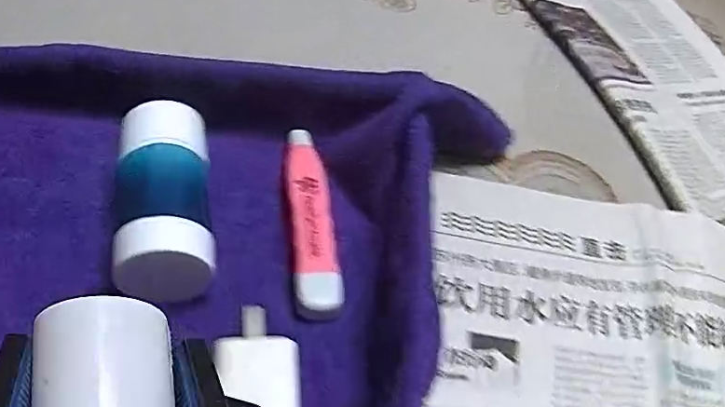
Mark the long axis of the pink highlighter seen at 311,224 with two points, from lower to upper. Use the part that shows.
322,318 and 296,129

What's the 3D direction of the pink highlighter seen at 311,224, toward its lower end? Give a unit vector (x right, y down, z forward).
x=0.17, y=0.77, z=-0.61

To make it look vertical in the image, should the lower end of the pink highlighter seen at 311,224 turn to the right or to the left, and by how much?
Turn it left by 8°

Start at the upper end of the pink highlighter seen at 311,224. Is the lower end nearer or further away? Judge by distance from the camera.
Nearer

